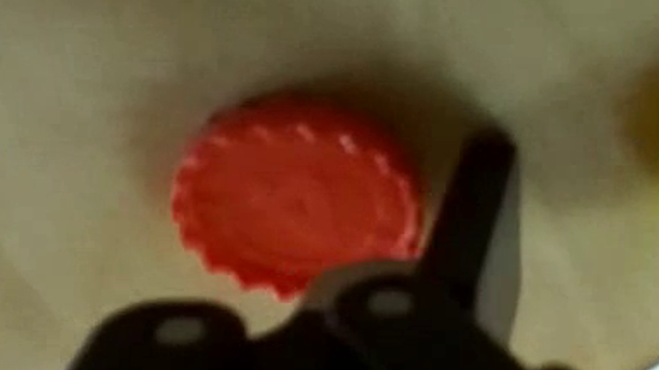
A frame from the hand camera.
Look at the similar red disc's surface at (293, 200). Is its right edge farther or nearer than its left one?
Nearer
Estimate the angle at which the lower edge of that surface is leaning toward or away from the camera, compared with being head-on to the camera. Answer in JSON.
{"direction": "away", "degrees": 46}
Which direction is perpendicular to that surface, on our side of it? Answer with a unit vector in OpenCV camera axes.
(-0.11, 0.70, -0.71)
